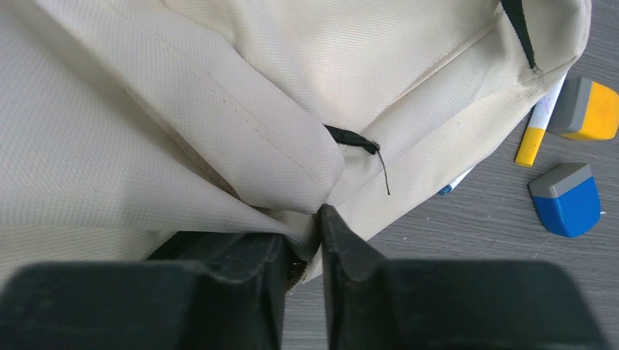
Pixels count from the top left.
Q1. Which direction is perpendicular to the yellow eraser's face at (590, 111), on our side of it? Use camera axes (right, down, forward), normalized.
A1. [0.22, 0.06, -0.97]

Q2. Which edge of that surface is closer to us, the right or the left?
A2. Left

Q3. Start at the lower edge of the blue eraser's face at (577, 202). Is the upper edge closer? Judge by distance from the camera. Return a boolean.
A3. True

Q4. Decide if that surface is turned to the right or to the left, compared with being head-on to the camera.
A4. Right

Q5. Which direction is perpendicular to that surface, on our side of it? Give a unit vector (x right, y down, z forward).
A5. [0.18, 0.12, -0.98]

